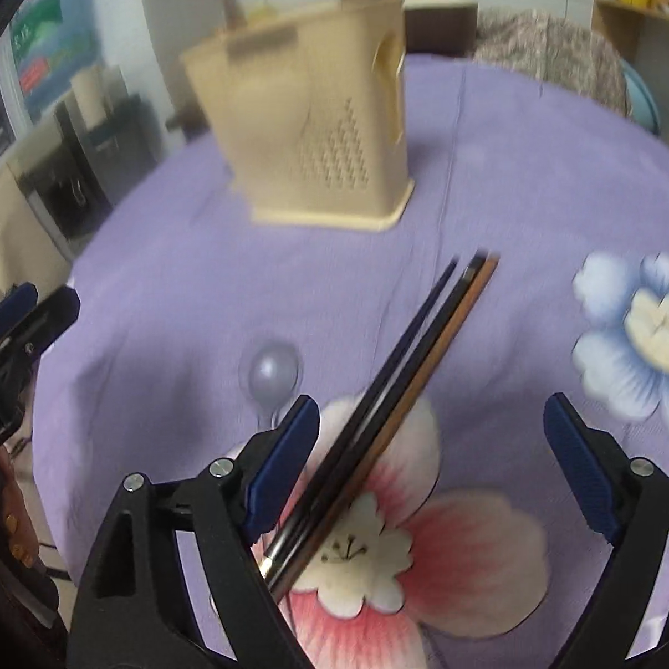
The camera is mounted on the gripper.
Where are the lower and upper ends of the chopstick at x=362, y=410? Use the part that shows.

x=271, y=558 and x=456, y=259

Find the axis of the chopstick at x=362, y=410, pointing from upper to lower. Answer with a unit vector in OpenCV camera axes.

[-0.57, 0.76, -0.31]

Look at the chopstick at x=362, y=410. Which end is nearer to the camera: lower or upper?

The lower end.

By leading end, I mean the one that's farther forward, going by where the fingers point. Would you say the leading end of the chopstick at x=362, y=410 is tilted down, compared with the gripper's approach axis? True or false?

False.

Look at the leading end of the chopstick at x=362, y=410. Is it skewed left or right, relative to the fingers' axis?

Right.

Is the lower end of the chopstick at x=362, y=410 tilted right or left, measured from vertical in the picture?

Left.

